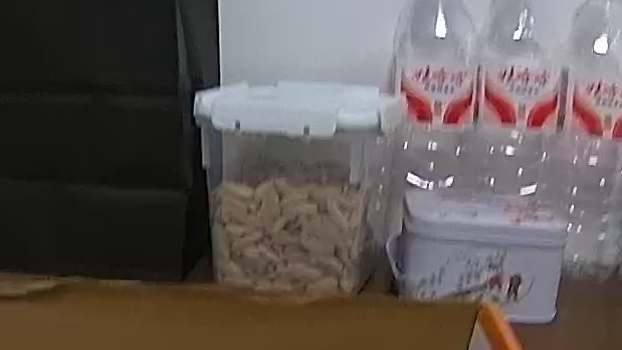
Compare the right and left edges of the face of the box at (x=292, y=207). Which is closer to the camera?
Right
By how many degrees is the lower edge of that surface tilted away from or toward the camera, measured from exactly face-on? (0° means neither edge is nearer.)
16° away
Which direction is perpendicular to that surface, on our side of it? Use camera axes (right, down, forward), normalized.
[-0.23, 0.22, -0.95]
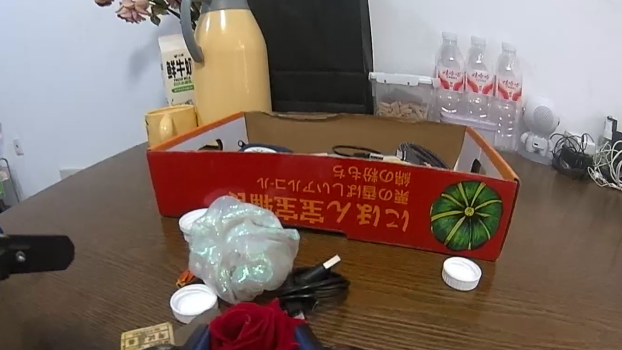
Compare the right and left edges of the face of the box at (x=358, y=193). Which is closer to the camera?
Right
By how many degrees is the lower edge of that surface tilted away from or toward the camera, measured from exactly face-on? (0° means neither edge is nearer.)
24° away
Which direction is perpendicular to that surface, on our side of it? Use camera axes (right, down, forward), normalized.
[-0.25, 0.36, -0.90]
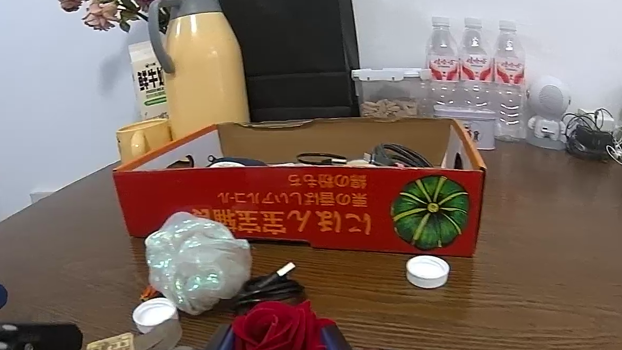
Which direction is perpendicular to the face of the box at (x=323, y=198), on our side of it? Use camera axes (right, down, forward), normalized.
[-0.24, 0.34, -0.91]
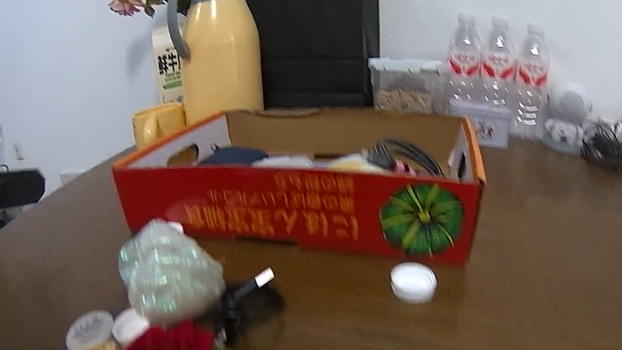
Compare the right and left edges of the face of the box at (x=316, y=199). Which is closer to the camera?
Right
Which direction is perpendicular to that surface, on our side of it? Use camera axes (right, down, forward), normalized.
[-0.31, 0.39, -0.87]
